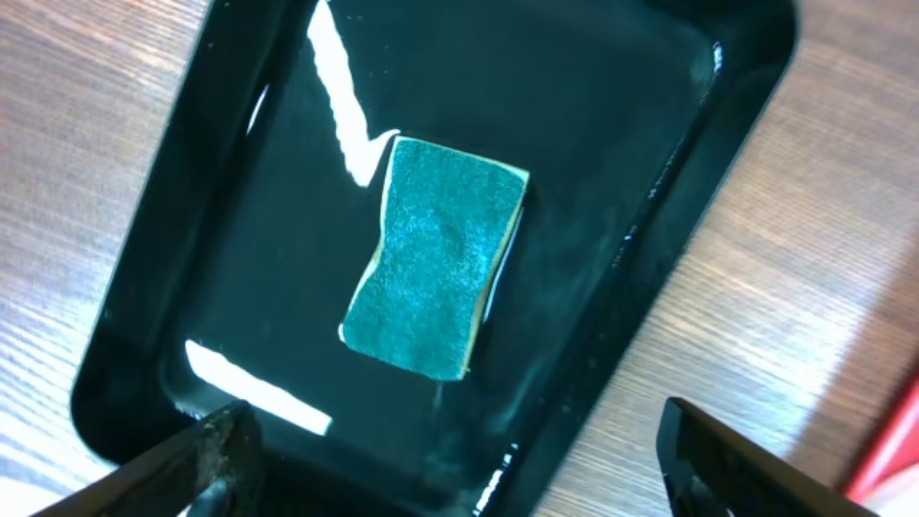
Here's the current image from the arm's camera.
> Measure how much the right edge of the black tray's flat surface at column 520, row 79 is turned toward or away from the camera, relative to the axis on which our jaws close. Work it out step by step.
Normal (right, down, forward): [-0.05, 0.15, -0.99]
Line between the fingertips: [1.00, 0.01, 0.00]
Result: toward by 3 degrees
